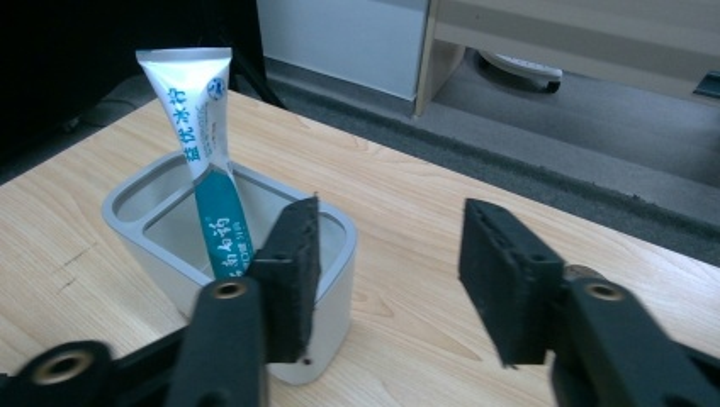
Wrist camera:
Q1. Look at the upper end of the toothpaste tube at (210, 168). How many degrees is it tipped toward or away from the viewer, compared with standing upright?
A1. Away by 24 degrees.

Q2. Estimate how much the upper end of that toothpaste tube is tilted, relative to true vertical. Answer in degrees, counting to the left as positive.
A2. -6

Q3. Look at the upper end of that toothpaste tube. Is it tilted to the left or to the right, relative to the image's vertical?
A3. Left.

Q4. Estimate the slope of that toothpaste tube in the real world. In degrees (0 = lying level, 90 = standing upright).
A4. 66 degrees.

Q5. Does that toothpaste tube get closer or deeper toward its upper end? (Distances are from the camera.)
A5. Closer.

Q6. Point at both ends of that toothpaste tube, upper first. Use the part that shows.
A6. (180, 48) and (238, 276)

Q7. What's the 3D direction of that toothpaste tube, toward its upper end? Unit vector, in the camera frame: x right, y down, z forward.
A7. x=-0.08, y=-0.91, z=-0.40

